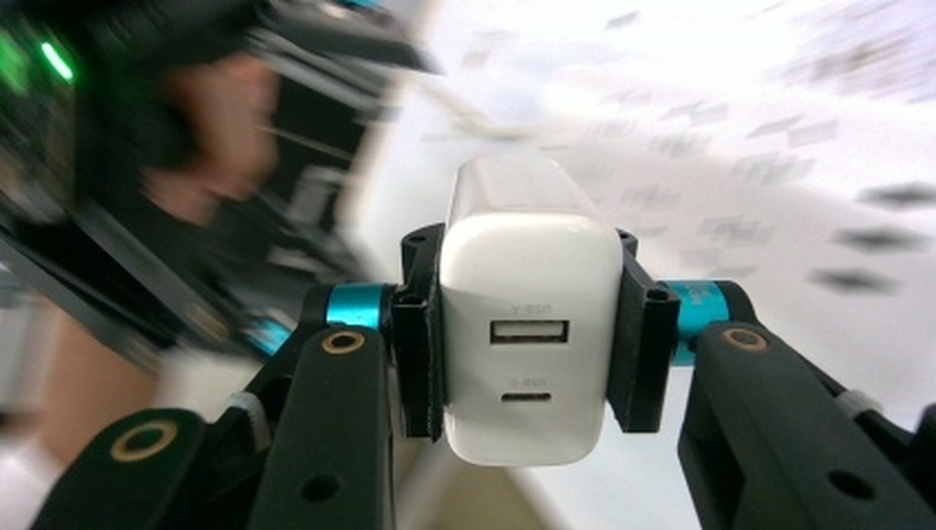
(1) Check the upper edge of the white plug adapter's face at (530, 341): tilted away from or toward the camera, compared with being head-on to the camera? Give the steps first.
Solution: Normal (right, down, forward): [-0.01, 0.33, -0.94]
Result: toward
